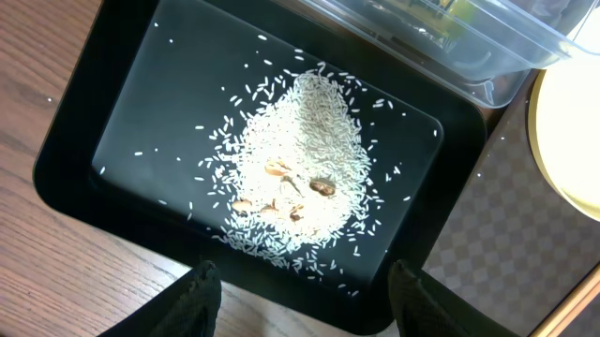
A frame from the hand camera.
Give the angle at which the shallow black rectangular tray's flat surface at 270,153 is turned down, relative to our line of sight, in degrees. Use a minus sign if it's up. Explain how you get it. Normal (right, down, forward): (0.05, 0.09, -0.99)
Result: 3
